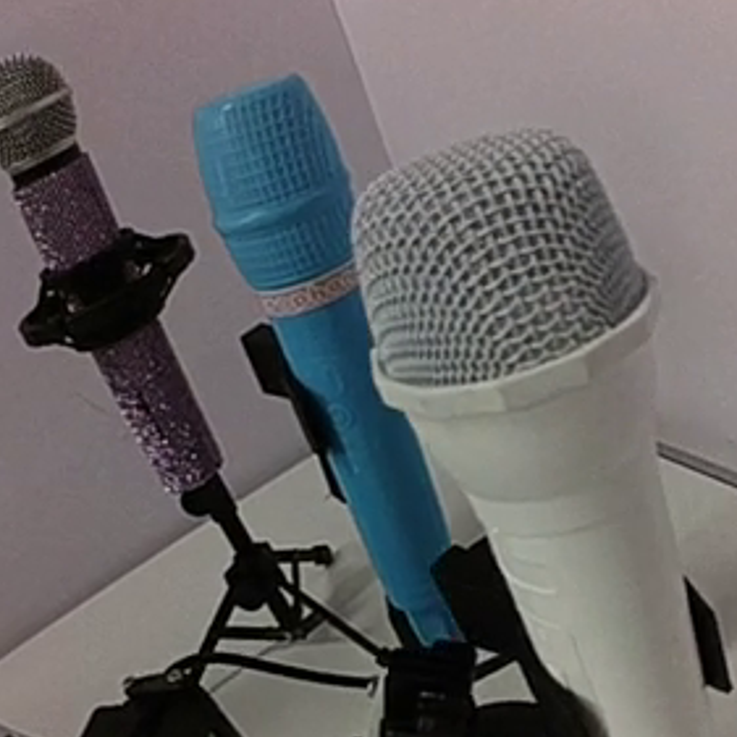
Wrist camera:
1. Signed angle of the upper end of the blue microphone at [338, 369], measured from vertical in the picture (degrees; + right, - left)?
-21
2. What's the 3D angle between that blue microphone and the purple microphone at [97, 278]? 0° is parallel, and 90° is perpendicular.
2°.
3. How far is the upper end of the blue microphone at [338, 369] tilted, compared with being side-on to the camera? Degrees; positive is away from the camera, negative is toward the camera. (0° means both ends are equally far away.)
-28
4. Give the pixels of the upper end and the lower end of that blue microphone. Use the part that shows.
[237, 92] and [446, 643]
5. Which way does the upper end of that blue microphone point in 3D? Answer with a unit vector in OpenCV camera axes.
(-0.31, -0.85, -0.43)
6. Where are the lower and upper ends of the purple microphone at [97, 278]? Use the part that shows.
[205, 489] and [0, 62]
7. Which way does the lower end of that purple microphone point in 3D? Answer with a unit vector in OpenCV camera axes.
(0.33, 0.85, 0.42)
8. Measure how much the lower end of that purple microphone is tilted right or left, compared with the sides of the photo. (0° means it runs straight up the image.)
26° right.
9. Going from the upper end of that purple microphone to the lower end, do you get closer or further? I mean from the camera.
Further.
